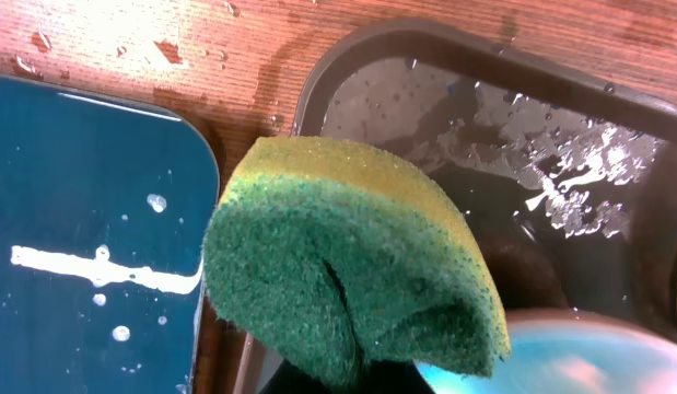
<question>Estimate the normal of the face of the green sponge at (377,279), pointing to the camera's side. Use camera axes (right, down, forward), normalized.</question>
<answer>[-0.05, 0.26, -0.97]</answer>
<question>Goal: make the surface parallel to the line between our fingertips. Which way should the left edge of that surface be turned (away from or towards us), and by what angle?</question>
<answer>turn it 1 degree towards us</answer>
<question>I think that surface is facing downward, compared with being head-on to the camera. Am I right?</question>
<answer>yes</answer>
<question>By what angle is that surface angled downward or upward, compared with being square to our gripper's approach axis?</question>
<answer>11 degrees up</answer>
